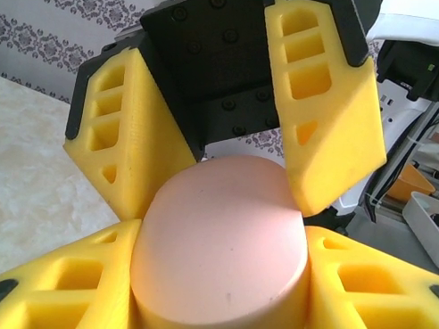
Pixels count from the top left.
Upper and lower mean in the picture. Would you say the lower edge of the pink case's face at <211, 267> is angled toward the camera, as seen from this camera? yes
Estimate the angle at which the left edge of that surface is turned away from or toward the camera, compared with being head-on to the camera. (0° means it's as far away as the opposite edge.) away by 8 degrees
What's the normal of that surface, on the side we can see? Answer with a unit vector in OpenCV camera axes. x=-0.10, y=-0.80, z=-0.59
